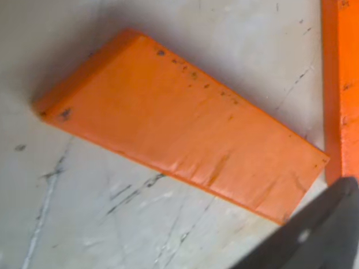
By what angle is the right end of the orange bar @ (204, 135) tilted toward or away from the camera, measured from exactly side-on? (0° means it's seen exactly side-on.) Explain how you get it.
Ends: right (305, 194); left (81, 63)
Axis, left to right (right, down, forward): (0.72, 0.55, 0.42)
Result: 28 deg away
